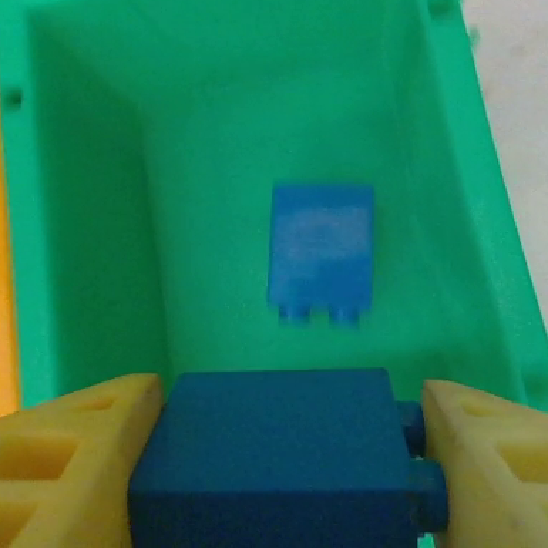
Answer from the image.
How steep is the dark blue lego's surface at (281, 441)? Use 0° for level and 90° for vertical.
69°
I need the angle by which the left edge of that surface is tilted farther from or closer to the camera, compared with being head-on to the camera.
5° farther from the camera
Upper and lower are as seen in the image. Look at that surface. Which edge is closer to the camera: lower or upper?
The lower edge
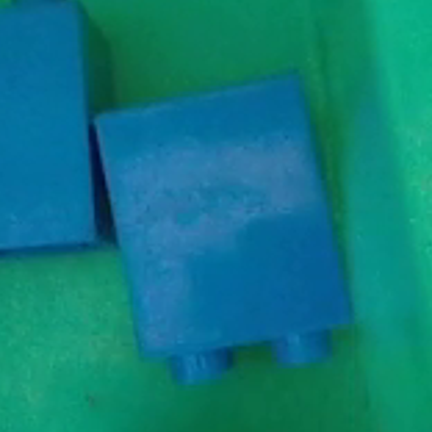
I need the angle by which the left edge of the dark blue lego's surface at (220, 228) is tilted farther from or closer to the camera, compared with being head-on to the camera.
2° farther from the camera
